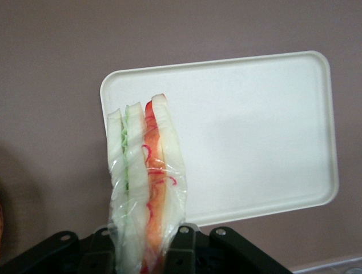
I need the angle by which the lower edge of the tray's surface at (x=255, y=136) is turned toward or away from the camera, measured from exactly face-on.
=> 2 deg away.
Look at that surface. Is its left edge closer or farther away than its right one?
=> Closer.
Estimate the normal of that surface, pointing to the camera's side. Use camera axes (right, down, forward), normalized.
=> (0.10, 0.04, -0.99)
